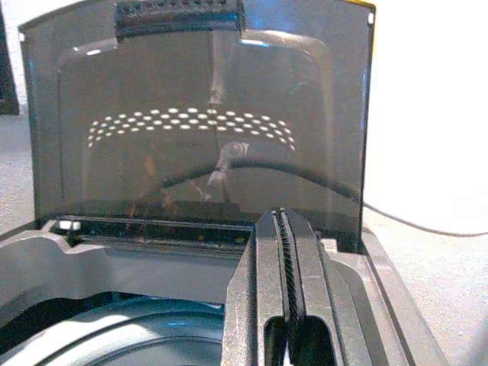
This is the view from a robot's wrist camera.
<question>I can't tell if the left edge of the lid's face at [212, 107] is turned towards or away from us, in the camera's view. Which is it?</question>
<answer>Away from us</answer>
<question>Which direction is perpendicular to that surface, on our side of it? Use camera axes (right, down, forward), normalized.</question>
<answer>x=-0.20, y=0.27, z=-0.94</answer>
